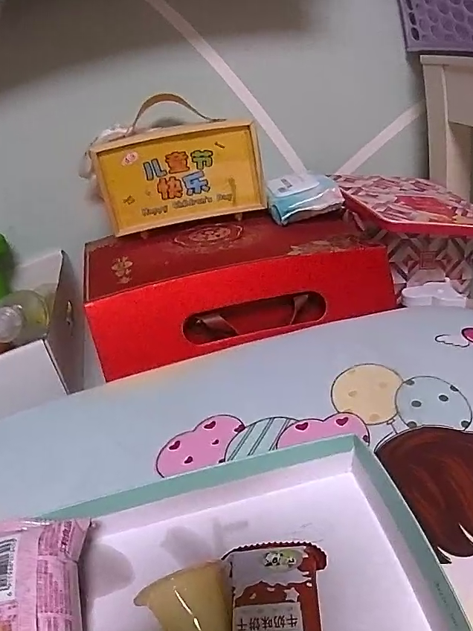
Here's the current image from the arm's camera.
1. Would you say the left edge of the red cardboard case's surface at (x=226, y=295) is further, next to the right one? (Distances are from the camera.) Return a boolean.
False
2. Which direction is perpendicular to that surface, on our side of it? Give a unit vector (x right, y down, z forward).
(0.20, 0.02, -0.98)
